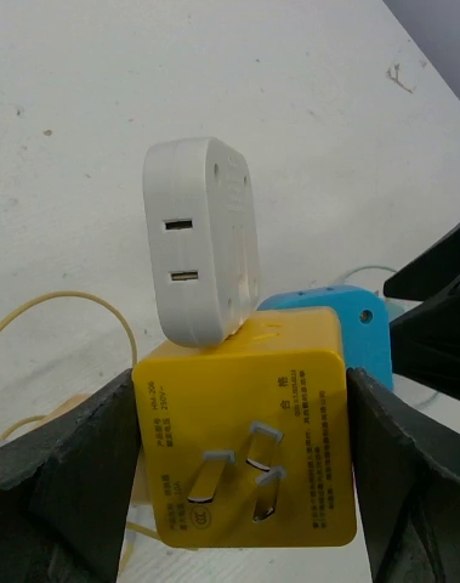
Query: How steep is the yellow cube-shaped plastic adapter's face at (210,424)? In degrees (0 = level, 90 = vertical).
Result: 42°
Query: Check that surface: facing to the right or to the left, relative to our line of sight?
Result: left
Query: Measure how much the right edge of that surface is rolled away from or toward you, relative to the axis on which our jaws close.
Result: 6° toward
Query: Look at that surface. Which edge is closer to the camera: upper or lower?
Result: upper
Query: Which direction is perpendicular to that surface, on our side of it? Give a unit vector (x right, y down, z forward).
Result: [-0.18, 0.11, -0.98]
